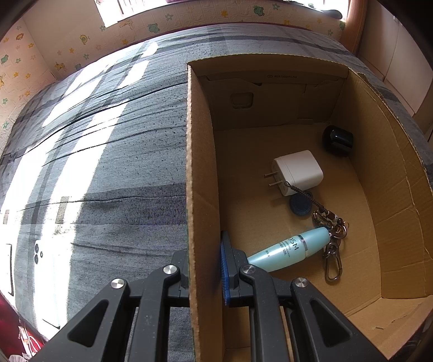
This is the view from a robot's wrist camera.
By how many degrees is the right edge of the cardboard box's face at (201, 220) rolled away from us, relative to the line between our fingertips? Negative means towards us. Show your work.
Normal (right, down, forward): (0.94, -0.22, -0.26)
Line between the fingertips: (1.00, 0.01, 0.07)
Result: 67
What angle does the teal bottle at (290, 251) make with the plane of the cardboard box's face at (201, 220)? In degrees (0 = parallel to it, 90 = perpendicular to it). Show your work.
Ends: right (329, 232); left (249, 267)
Axis, left to right (right, down, forward): (0.95, -0.31, 0.02)
Other normal: (0.94, -0.22, -0.26)
Result: 73 degrees.
